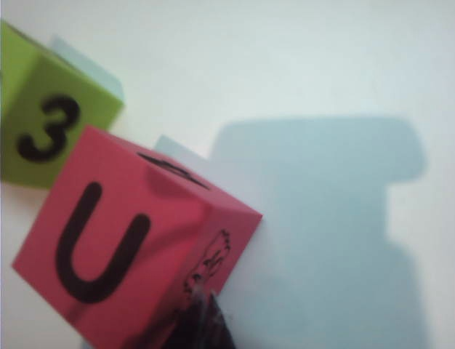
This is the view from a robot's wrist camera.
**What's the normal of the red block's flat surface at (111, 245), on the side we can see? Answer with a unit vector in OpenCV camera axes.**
[-0.33, -0.14, -0.93]

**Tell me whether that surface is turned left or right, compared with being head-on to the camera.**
Left

